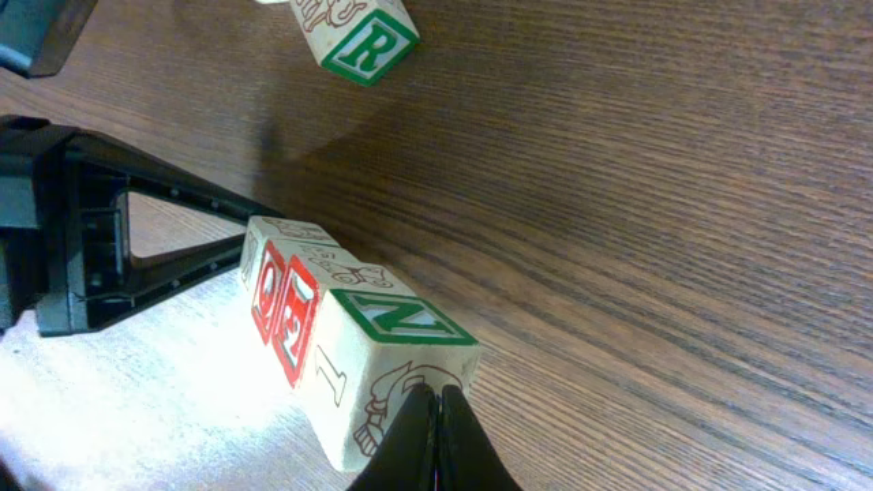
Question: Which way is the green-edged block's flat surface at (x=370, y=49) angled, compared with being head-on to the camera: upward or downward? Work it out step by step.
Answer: Normal (right, down, forward): x=0.42, y=0.89, z=-0.19
Result: Downward.

